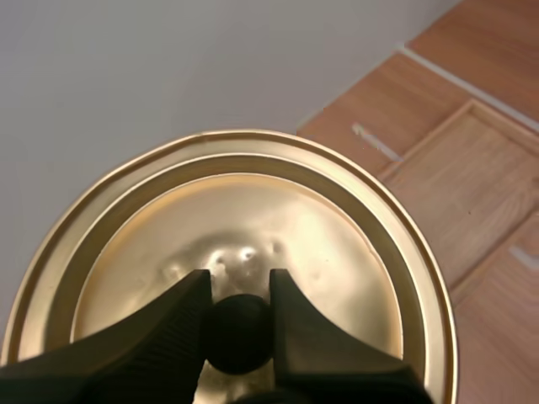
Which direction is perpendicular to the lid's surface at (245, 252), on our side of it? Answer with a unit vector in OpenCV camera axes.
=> x=0.01, y=-0.25, z=-0.97
